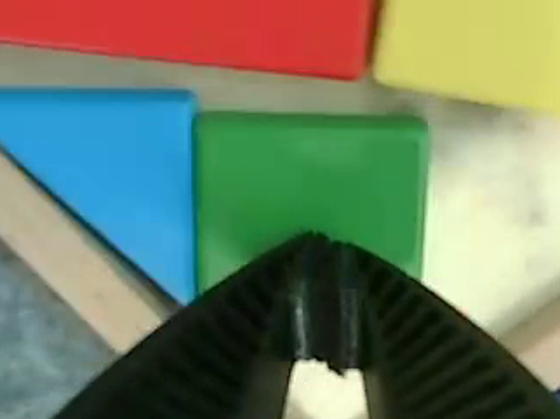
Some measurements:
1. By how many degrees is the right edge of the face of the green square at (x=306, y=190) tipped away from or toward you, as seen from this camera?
0°
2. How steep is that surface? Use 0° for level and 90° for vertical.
1°
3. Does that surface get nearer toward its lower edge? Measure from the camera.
No
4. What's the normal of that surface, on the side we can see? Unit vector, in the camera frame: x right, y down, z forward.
(-0.04, 0.39, -0.92)
